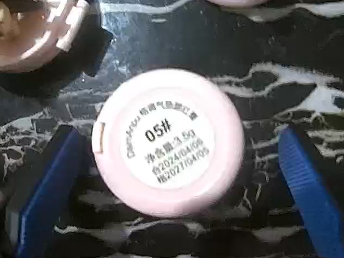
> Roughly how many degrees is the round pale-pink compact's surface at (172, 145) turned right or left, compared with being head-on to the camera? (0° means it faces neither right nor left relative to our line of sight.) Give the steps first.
Normal (right, down, forward): x=-0.04, y=-0.01, z=-1.00
Result: left by 2°
